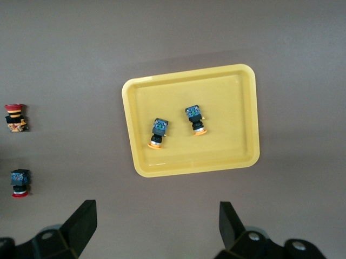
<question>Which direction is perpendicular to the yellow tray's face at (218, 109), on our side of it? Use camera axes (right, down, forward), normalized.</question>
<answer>[-0.07, 0.18, -0.98]</answer>
